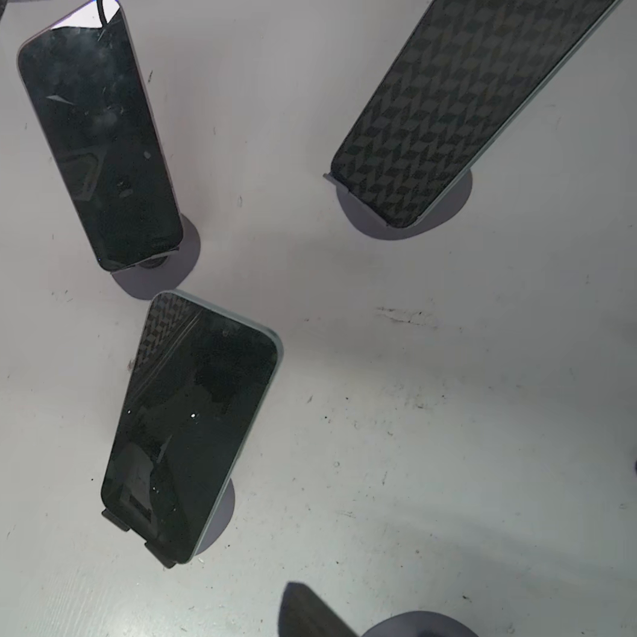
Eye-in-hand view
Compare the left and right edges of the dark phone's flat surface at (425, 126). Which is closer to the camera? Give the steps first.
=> Normal (right, down, forward): [-0.44, 0.42, -0.79]
Result: The right edge
